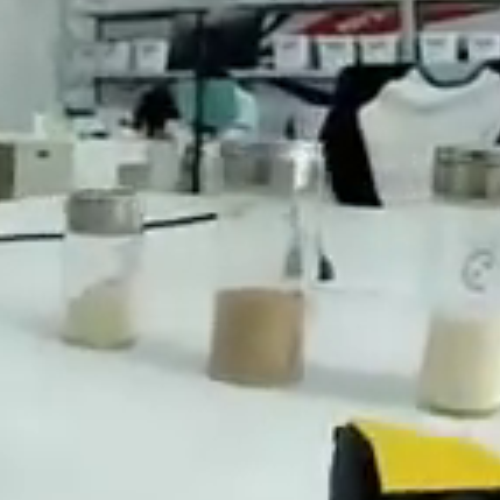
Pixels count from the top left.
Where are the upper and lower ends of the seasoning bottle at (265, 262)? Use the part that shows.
(272, 141) and (253, 384)
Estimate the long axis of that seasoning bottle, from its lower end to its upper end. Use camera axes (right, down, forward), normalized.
x=0.06, y=-0.99, z=-0.15
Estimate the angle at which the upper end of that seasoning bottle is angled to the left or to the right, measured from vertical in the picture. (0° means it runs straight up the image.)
to the right by 4 degrees
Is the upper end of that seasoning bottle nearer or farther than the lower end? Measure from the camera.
nearer
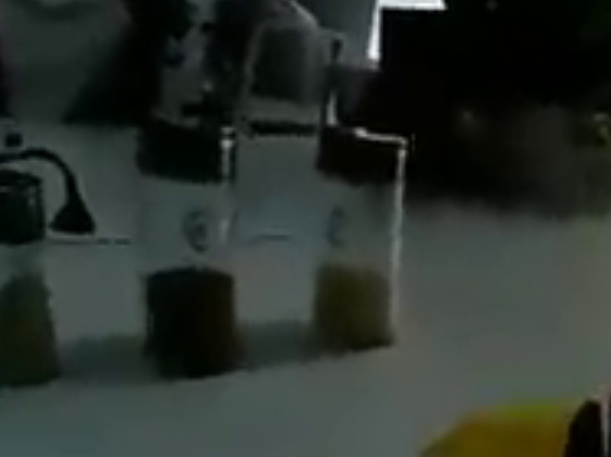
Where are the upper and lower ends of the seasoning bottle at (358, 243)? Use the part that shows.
(374, 133) and (349, 353)
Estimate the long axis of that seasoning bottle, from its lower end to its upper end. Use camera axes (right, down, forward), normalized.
x=0.13, y=-0.96, z=-0.24
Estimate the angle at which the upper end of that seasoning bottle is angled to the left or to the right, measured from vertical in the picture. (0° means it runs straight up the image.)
to the right by 7 degrees
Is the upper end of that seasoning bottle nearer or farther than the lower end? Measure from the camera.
nearer
